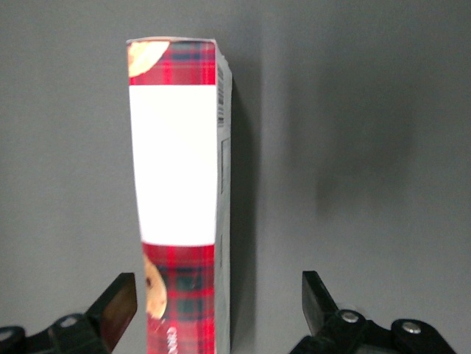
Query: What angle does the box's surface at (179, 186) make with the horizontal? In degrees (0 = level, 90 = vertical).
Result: 4 deg
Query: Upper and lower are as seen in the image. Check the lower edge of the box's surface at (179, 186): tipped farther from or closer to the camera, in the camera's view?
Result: farther
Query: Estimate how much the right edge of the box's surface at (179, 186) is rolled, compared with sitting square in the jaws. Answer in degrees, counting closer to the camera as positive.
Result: 3
